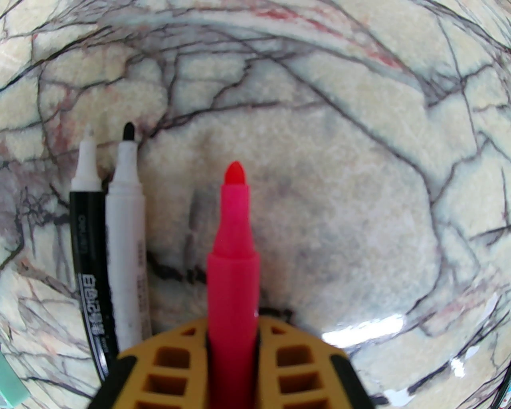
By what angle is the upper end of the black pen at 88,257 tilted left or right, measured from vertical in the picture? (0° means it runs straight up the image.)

left by 5 deg

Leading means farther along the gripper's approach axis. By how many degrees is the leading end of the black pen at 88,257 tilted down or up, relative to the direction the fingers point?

up by 61 deg

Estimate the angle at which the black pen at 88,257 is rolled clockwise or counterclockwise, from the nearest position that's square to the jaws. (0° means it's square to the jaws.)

counterclockwise by 1 deg

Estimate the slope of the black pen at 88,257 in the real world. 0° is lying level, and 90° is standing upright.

3 deg

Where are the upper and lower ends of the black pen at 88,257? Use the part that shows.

89,127 and 113,381

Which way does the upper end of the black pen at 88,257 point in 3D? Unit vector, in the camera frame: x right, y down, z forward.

x=-0.02, y=-1.00, z=0.00

